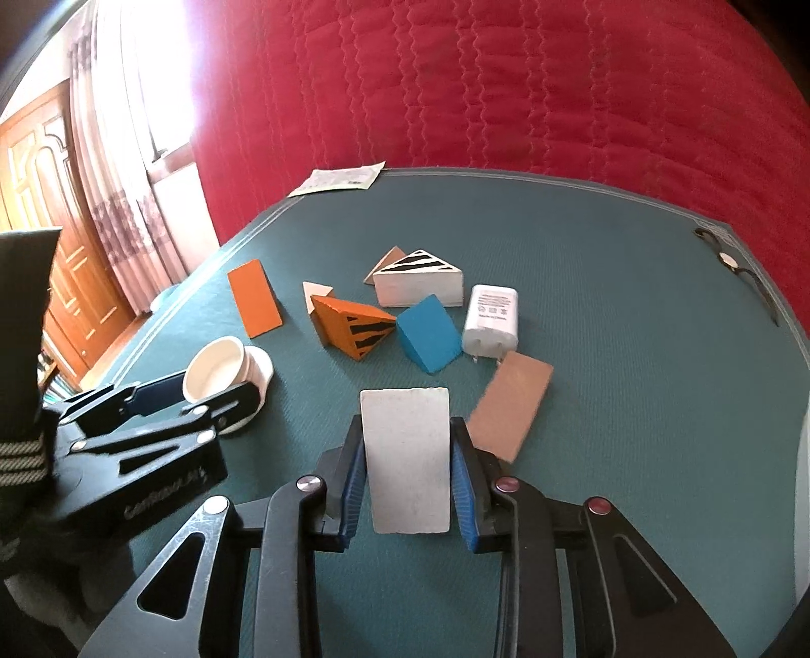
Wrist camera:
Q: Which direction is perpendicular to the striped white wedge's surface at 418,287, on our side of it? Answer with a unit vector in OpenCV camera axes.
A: x=-0.10, y=0.66, z=-0.74
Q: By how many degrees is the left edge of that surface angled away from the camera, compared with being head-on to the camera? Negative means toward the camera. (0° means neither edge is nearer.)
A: 5
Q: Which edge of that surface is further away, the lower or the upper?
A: Lower
